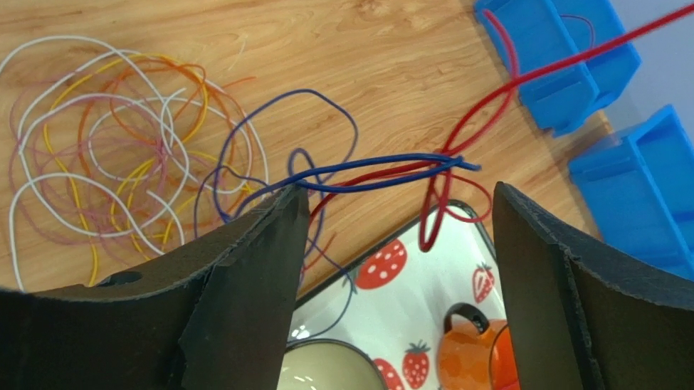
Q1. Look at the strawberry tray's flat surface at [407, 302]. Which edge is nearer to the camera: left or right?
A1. the left edge

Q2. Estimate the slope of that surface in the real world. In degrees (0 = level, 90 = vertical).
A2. 2 degrees

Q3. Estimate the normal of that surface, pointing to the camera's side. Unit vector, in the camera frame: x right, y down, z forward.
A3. [0.44, -0.16, -0.88]

